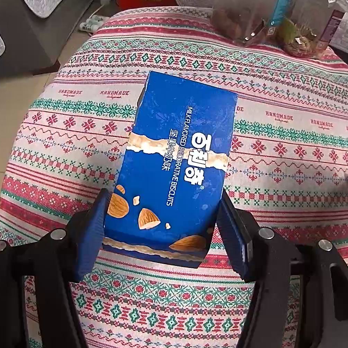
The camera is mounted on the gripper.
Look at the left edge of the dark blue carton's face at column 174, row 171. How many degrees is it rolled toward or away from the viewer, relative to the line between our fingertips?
1° toward the viewer
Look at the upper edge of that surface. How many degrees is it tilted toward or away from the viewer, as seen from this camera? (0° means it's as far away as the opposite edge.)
6° away from the viewer
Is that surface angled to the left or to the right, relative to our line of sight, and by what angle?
6° to the right
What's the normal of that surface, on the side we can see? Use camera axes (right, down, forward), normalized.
x=0.09, y=-0.09, z=-0.99
